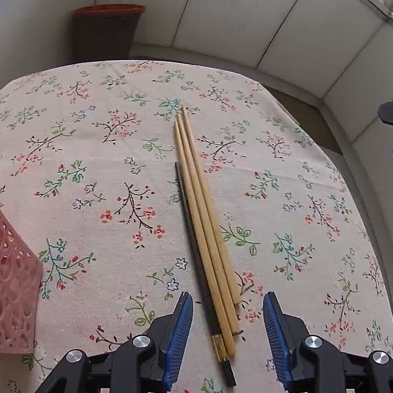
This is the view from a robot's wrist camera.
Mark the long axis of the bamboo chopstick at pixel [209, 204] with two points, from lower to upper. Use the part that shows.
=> [238, 304] and [182, 105]
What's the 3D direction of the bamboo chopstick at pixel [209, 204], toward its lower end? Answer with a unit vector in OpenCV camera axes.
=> [0.21, 0.82, -0.54]
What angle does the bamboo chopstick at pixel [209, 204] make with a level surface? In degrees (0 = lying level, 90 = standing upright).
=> 0°
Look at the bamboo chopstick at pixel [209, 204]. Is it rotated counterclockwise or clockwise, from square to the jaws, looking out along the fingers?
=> Counterclockwise
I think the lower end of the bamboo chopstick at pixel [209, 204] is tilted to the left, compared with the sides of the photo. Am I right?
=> No
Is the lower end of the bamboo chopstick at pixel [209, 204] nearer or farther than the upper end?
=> Nearer
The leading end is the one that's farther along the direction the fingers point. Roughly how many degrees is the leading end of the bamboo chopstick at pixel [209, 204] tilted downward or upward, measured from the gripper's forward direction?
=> 55° upward
